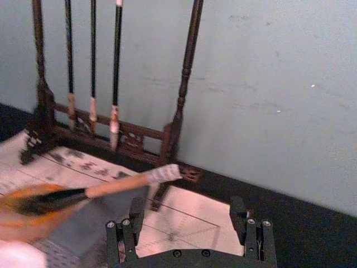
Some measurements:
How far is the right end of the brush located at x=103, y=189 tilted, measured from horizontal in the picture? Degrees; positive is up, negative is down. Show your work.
Ends: right x=180, y=170; left x=4, y=214
Result: 14

